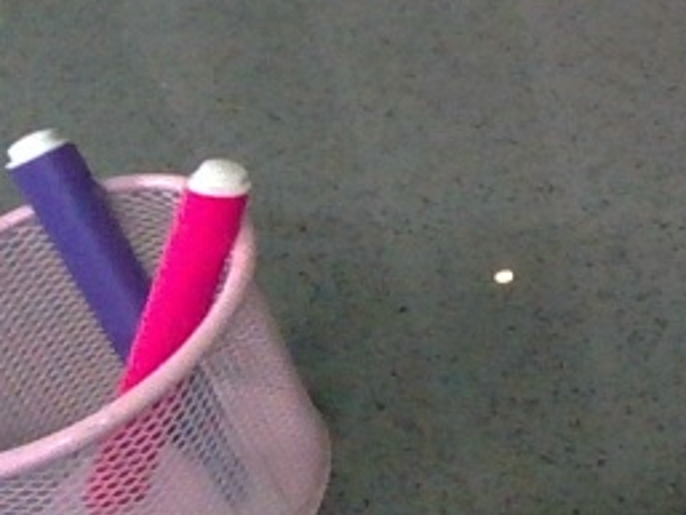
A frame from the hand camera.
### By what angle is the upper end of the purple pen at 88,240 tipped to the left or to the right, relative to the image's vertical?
left by 29°

